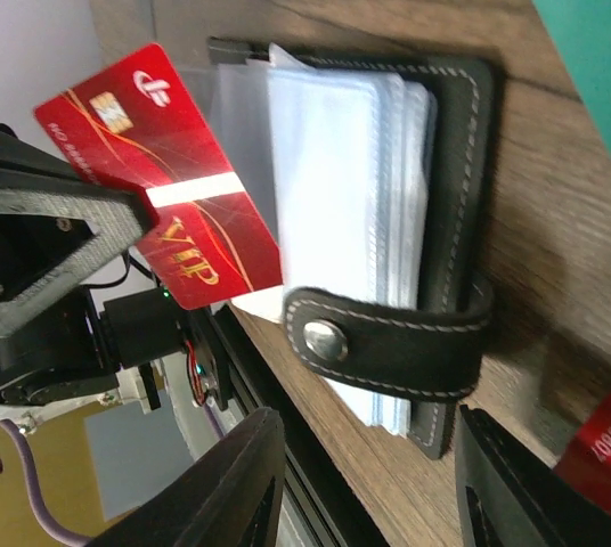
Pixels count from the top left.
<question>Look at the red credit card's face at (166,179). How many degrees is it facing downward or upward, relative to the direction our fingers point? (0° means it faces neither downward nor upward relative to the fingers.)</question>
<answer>10 degrees down.</answer>
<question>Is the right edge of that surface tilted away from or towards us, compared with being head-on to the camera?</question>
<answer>Towards.</answer>
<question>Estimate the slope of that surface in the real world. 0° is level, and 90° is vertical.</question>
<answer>48 degrees.</answer>
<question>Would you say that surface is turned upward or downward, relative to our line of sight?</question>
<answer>Down.</answer>
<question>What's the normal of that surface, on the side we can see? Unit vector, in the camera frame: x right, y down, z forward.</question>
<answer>x=-0.23, y=0.57, z=-0.79</answer>
